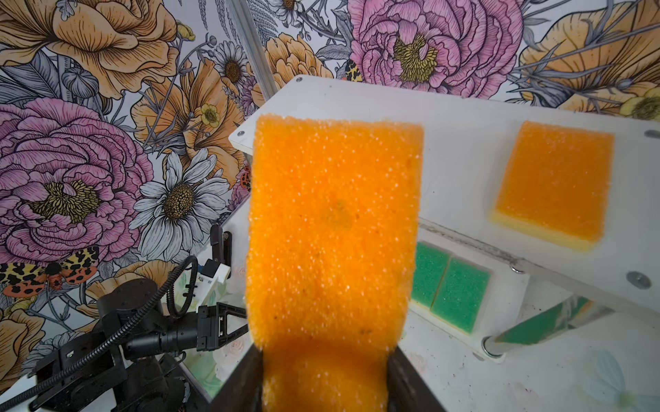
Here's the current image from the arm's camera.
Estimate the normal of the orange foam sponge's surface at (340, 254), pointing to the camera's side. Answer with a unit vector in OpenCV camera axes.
[0.03, -0.08, -1.00]
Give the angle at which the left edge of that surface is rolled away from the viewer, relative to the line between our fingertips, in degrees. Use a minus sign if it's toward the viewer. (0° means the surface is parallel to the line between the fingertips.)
0
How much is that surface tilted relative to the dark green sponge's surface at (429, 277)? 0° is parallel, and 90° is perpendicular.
35 degrees
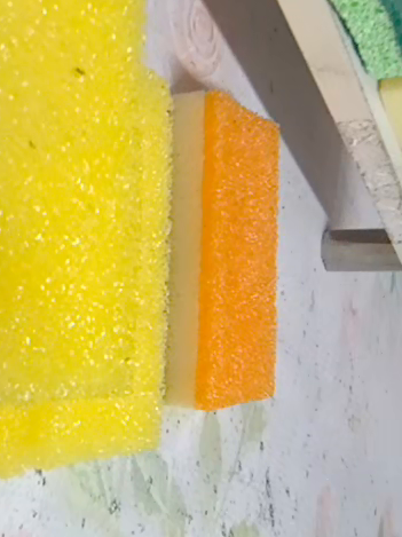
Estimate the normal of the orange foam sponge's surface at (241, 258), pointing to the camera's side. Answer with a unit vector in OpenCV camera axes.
[0.89, 0.01, -0.45]
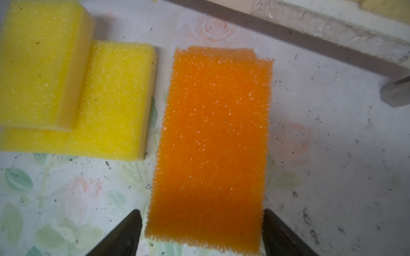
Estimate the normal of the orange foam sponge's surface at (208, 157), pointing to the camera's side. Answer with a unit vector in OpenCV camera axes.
[-0.04, -0.21, -0.98]
